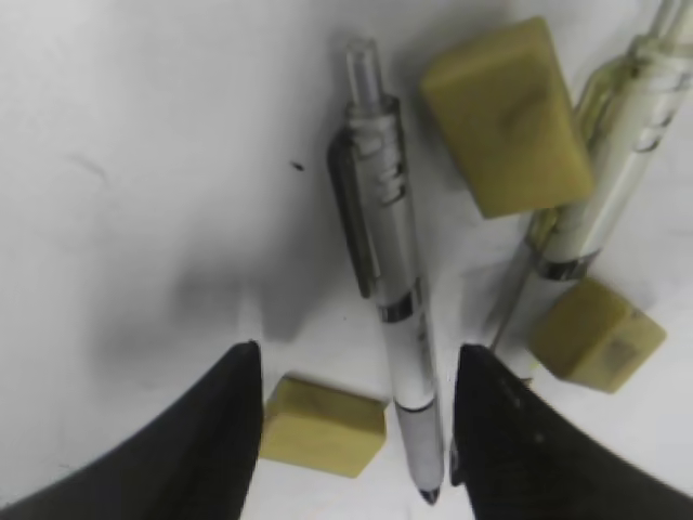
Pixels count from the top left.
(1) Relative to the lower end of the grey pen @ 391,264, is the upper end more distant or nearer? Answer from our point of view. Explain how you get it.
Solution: Ends: upper 352,40; lower 433,503
Axis, lower to upper (right, down, forward): [-0.18, -0.79, -0.58]
Result: Nearer
